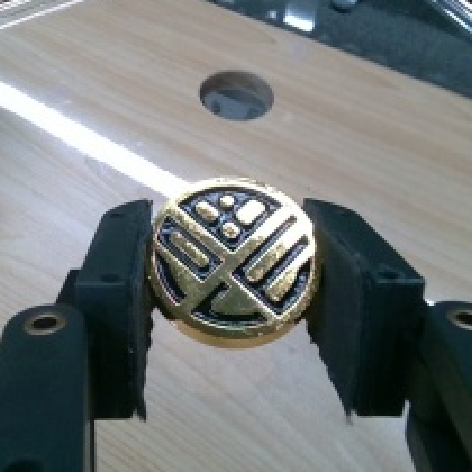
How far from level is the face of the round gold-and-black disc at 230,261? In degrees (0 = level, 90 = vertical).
10°

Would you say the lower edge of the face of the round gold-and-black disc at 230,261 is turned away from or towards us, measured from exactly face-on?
towards

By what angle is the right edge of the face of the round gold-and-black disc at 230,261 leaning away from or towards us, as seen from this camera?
away by 2°

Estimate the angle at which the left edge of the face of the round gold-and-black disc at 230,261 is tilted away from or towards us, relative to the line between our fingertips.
away by 3°

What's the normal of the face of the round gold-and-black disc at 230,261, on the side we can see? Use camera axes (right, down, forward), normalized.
(0.05, -0.40, -0.91)

